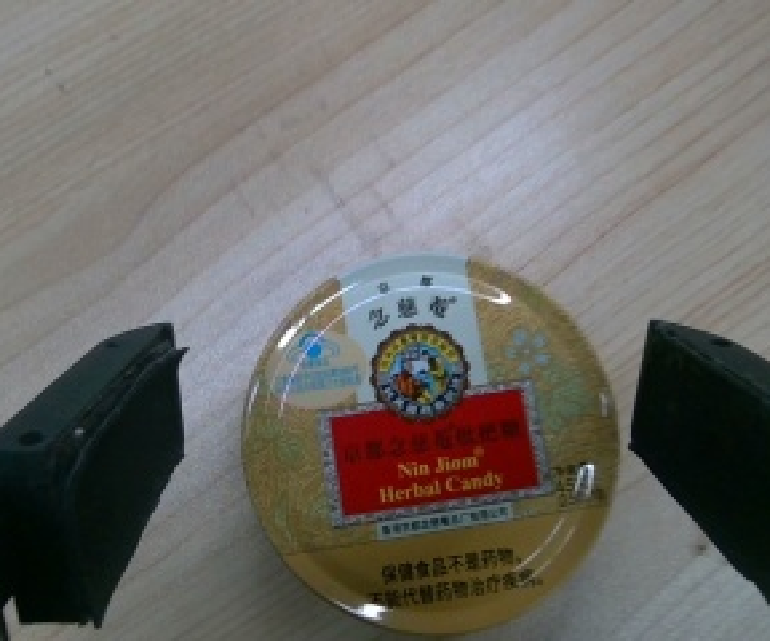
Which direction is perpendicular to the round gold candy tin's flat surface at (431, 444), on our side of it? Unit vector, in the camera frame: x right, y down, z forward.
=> x=0.04, y=-0.18, z=-0.98
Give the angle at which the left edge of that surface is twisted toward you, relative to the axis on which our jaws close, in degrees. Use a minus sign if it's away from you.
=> -1
